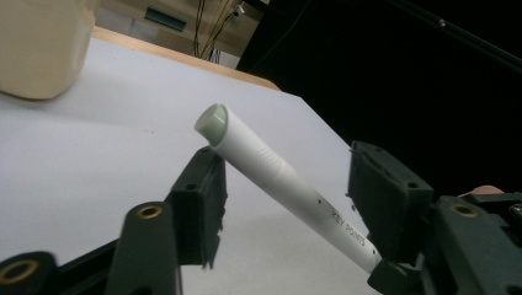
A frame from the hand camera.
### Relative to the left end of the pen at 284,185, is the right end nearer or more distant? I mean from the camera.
More distant.

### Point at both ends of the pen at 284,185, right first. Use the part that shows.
377,265 and 202,113

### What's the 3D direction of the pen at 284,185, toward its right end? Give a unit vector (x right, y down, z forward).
[0.65, 0.60, 0.47]

